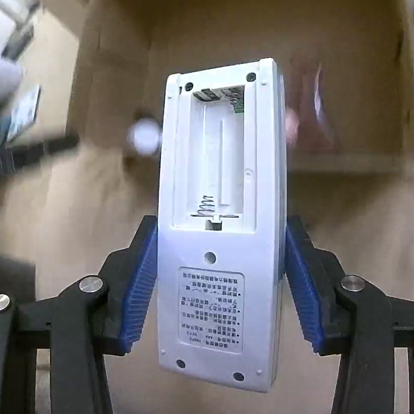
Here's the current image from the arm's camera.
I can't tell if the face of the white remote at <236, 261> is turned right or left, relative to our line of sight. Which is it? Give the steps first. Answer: Normal (right, down, forward): [-0.40, -0.08, -0.91]
Result: Left.
